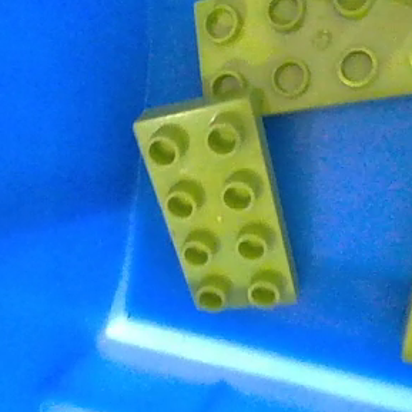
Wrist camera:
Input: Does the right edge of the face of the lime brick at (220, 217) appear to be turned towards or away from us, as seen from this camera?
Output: Towards
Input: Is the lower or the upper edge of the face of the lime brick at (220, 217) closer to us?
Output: Upper
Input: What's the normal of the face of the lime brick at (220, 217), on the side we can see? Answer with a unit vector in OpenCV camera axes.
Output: [-0.22, 0.42, -0.88]
